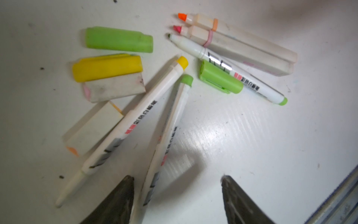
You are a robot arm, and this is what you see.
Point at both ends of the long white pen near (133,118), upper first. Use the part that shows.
(186,59) and (55,205)
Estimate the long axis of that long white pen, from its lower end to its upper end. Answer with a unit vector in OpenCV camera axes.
x=0.67, y=-0.73, z=0.13
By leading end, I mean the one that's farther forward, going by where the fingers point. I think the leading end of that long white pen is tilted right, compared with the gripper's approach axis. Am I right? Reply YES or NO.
YES
